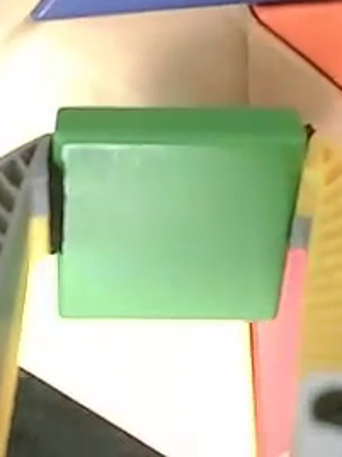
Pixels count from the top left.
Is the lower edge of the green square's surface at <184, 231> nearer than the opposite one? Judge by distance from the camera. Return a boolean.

false

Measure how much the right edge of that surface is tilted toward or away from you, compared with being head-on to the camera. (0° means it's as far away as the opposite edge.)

away from me by 4°

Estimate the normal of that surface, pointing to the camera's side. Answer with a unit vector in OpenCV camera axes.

x=0.05, y=0.60, z=-0.80

